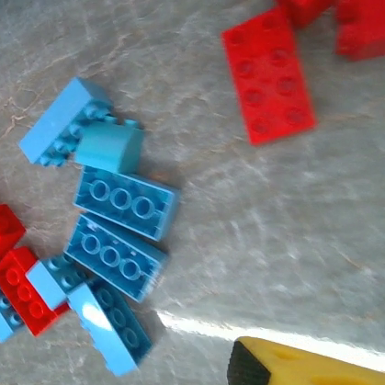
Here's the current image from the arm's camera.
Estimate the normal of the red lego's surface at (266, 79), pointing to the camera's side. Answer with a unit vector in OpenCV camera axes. x=-0.25, y=0.07, z=-0.97
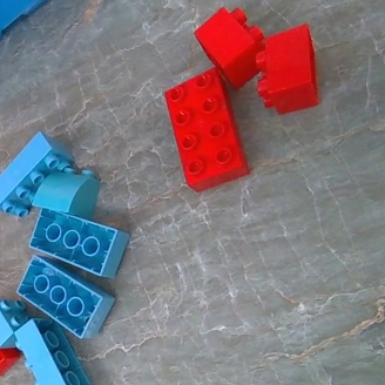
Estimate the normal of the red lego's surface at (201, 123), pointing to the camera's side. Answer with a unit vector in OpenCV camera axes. x=-0.33, y=-0.21, z=-0.92
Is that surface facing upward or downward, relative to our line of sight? up
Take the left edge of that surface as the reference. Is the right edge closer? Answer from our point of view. yes
